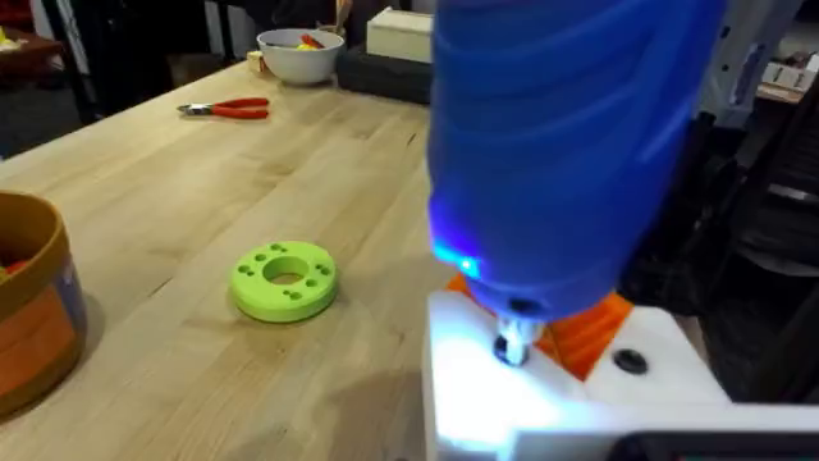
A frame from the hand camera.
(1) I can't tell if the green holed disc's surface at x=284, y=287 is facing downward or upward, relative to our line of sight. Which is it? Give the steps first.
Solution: Normal (right, down, forward): [0.08, -0.81, -0.58]
Result: Up.
